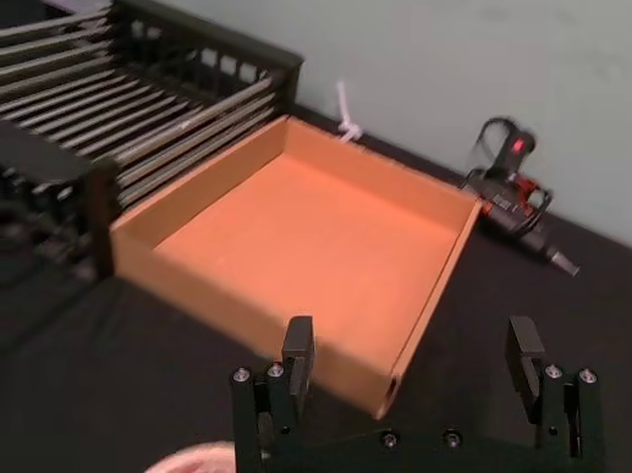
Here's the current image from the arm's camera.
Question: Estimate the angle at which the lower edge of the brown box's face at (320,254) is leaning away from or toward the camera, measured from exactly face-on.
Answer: Toward the camera by 46°

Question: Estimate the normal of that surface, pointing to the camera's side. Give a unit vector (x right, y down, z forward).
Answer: (0.13, -0.74, -0.66)

